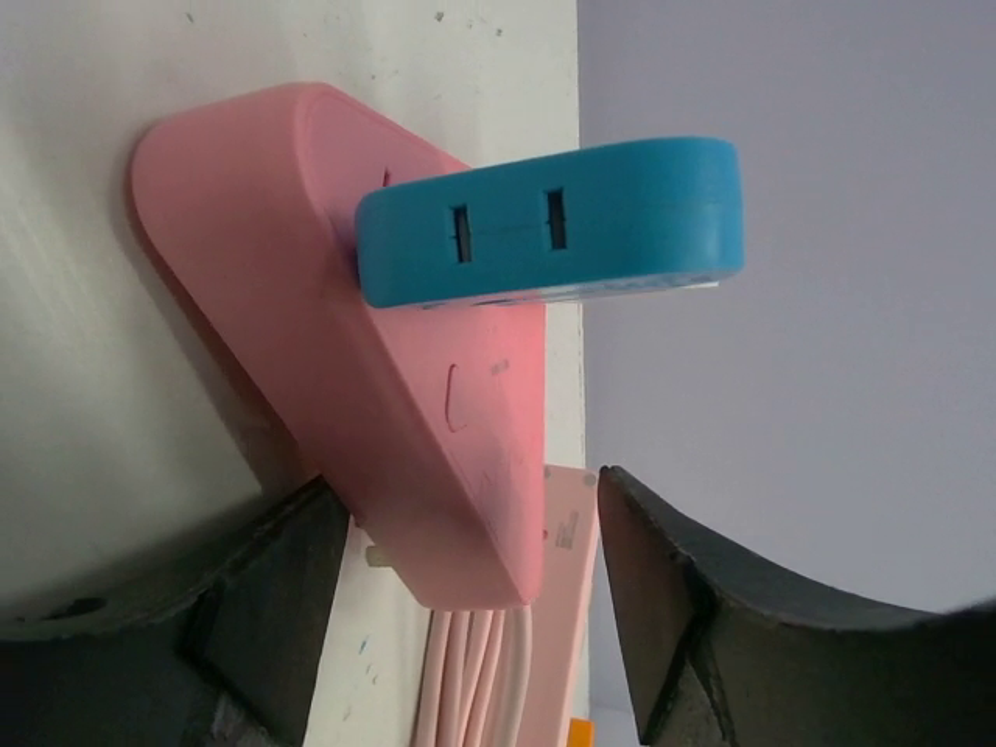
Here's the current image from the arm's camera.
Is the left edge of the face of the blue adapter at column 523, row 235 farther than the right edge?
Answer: Yes.
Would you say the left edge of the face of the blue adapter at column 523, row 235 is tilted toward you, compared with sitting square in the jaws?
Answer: No.
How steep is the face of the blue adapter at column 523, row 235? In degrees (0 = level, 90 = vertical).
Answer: 88 deg.
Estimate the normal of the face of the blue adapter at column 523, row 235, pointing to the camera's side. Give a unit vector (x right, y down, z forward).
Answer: x=-0.28, y=0.21, z=-0.94
